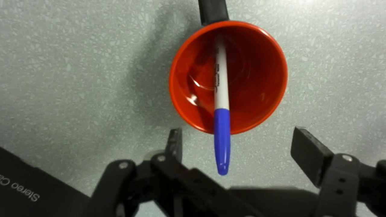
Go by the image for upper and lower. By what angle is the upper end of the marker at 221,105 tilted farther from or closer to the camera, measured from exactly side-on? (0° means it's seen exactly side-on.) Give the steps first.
Ends: upper 220,35; lower 222,175
Axis, lower to upper (right, down, forward): [0.02, -0.95, 0.32]
Result: 22 degrees farther from the camera
